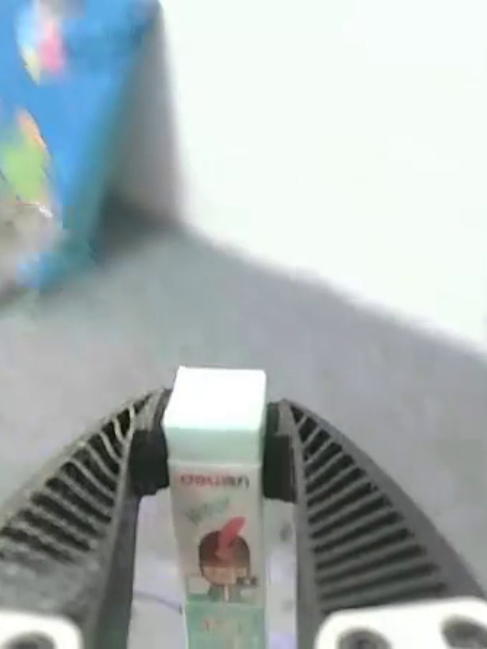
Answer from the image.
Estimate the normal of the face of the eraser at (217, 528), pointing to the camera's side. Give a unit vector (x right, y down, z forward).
(-0.06, 0.52, -0.85)
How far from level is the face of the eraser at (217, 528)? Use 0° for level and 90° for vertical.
81°
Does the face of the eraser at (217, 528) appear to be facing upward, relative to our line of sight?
no
